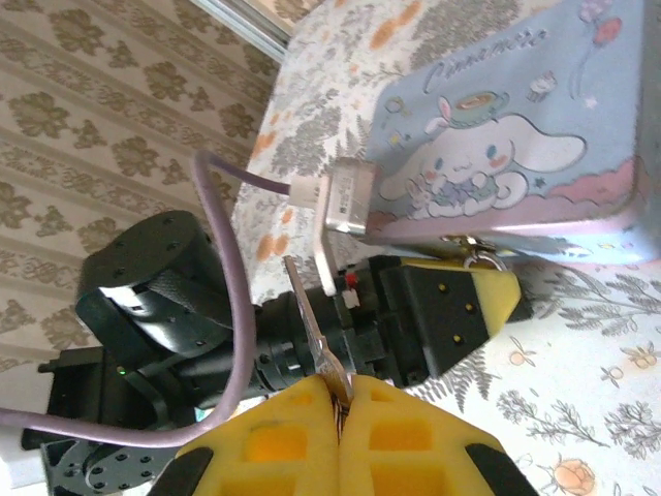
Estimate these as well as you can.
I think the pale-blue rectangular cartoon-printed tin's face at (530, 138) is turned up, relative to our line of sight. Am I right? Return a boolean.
true
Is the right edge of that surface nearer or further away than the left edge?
nearer
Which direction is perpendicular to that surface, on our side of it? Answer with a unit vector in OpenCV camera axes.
x=-0.75, y=-0.31, z=-0.59
